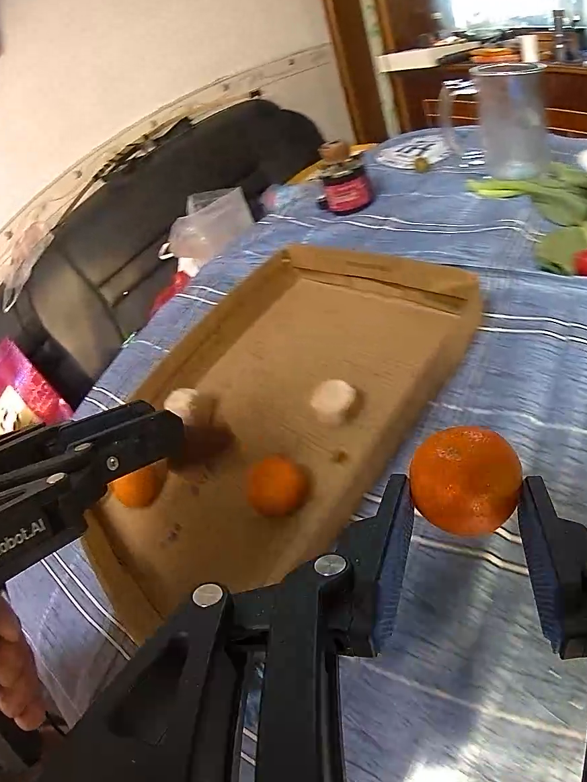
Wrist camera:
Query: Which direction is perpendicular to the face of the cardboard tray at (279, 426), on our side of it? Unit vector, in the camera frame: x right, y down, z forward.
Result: [-0.41, -0.63, -0.66]
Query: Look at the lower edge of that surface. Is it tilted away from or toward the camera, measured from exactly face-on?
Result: toward
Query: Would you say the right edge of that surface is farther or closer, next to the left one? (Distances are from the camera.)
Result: closer
